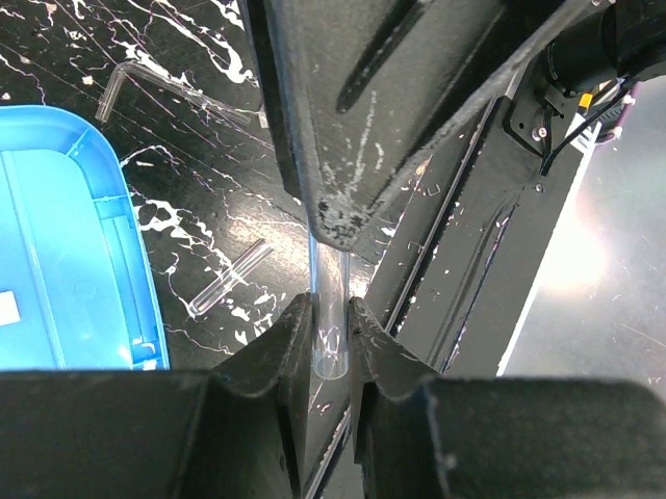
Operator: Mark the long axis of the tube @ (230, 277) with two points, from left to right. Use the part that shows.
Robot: (191, 314) and (267, 243)
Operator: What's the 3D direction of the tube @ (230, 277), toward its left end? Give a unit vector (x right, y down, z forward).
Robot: x=-0.69, y=0.68, z=-0.25
